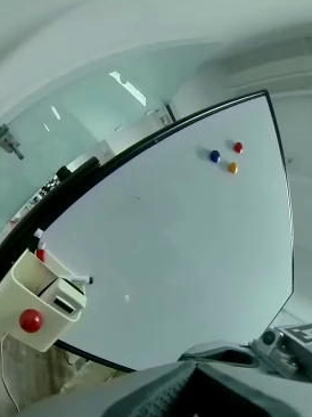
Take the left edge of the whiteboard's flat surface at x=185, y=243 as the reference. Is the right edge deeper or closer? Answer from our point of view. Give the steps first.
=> Normal (right, down, forward): (0.42, 0.05, -0.91)
Result: deeper
